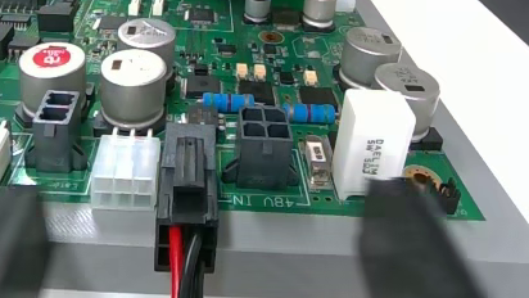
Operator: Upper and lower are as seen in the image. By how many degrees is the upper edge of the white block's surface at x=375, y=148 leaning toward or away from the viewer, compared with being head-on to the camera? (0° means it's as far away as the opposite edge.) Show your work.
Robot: Normal (right, down, forward): (0.07, 0.61, -0.79)
Result: Toward by 38 degrees
